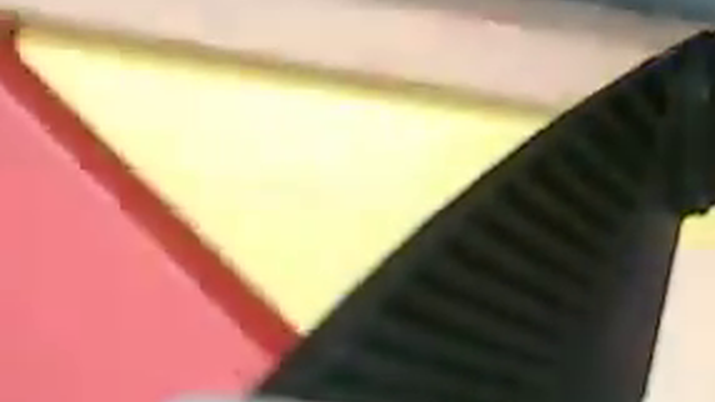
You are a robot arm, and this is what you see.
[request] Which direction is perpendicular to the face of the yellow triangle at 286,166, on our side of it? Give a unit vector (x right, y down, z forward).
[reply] [-0.37, 0.58, -0.73]
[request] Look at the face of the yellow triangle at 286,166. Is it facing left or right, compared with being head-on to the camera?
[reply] left
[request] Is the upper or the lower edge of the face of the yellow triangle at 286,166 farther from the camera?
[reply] the lower edge
